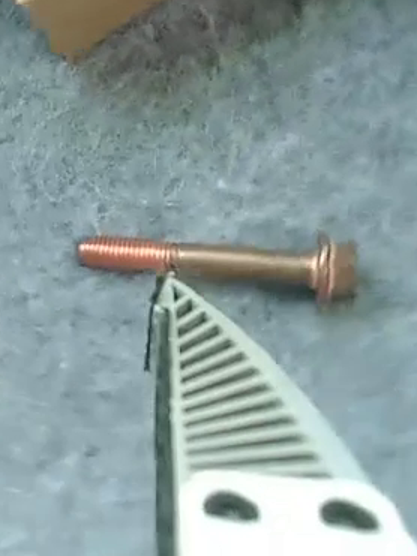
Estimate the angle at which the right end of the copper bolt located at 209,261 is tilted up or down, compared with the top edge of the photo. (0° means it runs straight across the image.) down by 5 degrees
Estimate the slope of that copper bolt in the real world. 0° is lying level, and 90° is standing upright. 3 degrees
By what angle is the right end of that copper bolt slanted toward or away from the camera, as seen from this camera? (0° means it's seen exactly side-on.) toward by 7 degrees
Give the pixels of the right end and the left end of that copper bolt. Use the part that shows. 356,274 and 78,249
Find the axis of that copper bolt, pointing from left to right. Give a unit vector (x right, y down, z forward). [0.99, 0.08, -0.13]
